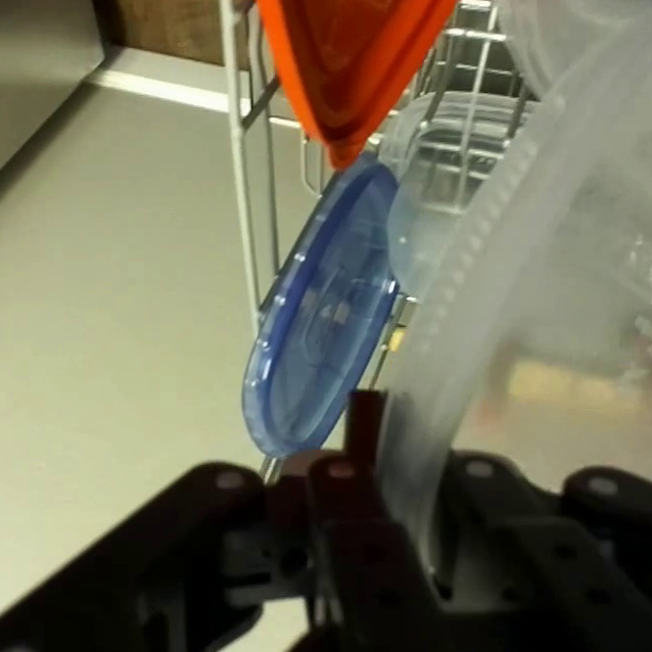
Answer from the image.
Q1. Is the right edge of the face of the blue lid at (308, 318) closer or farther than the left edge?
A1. Farther.

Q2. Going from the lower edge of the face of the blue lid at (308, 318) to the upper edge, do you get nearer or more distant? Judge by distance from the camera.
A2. Nearer.

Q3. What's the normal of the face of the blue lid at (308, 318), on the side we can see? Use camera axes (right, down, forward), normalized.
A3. x=0.87, y=0.35, z=-0.34

